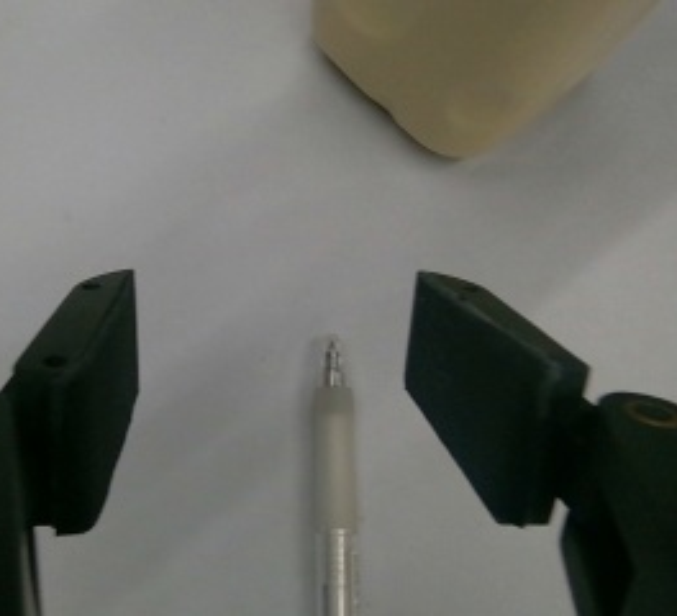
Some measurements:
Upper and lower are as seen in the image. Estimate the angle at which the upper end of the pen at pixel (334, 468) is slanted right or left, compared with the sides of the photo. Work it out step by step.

Ends: upper (331, 337); lower (337, 615)
Result: left by 1 degree

